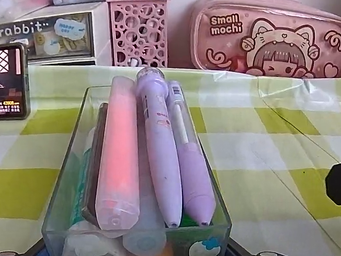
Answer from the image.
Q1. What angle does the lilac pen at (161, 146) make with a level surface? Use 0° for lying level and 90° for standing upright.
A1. 7 deg

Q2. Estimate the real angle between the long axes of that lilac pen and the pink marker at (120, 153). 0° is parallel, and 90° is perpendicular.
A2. 3 deg

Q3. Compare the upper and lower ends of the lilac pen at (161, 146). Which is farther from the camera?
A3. Upper

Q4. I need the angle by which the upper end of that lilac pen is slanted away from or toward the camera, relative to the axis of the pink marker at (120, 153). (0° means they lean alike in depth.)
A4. Toward by 3 deg

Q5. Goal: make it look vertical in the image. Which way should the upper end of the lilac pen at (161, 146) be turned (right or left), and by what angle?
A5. Turn it right by 8 deg

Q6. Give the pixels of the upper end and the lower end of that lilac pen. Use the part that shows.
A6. (150, 66) and (172, 227)

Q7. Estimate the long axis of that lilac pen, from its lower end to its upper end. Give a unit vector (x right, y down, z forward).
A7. (-0.11, -0.55, 0.83)

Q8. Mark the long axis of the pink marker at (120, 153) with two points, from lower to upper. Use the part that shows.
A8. (115, 231) and (126, 76)

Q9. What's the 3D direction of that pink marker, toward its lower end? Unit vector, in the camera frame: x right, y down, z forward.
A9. (0.09, 0.51, -0.86)

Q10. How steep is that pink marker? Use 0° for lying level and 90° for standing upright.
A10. 4 deg

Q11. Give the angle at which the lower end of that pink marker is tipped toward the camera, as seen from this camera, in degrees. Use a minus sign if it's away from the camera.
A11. 60

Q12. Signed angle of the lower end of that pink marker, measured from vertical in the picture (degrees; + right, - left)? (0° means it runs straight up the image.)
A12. -4

